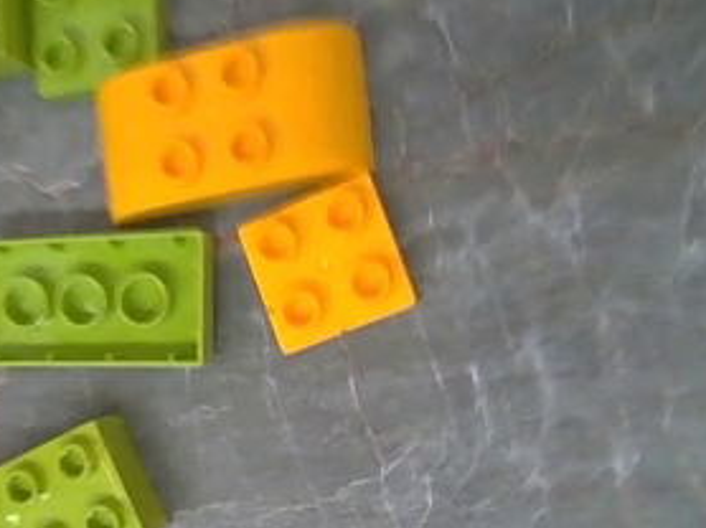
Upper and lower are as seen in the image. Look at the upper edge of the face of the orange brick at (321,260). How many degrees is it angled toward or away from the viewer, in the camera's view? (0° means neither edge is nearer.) away by 4°
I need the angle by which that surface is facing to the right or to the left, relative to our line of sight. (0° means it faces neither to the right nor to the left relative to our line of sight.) left by 10°
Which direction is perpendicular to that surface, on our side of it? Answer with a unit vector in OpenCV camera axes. [-0.14, -0.06, -0.99]
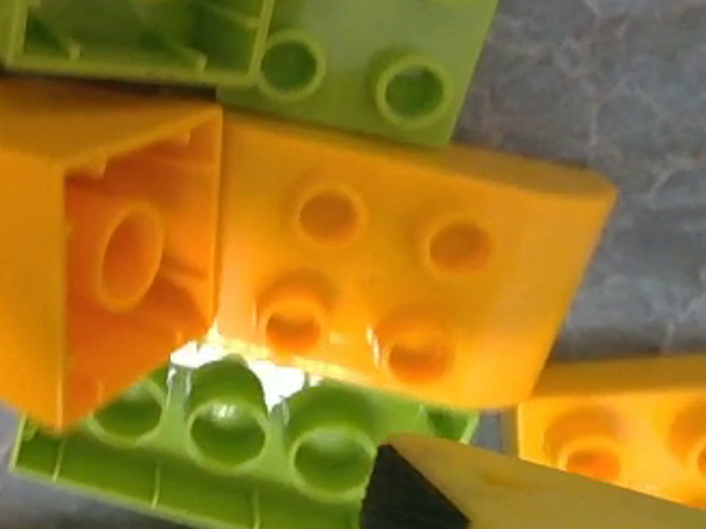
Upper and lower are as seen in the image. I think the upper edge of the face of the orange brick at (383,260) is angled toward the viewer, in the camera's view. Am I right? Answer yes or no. yes
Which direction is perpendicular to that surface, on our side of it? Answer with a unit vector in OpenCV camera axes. [0.22, 0.37, -0.90]
